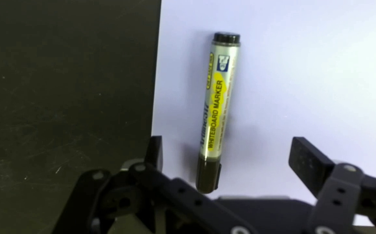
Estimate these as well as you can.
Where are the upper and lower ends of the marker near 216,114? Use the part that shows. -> 228,32 and 204,193
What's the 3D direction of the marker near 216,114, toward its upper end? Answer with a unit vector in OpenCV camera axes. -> [0.08, -0.90, -0.42]
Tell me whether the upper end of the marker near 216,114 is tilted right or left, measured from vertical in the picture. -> right
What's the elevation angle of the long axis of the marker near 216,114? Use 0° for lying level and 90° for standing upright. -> 0°
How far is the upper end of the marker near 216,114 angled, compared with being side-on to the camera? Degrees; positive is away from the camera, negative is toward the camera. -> -26
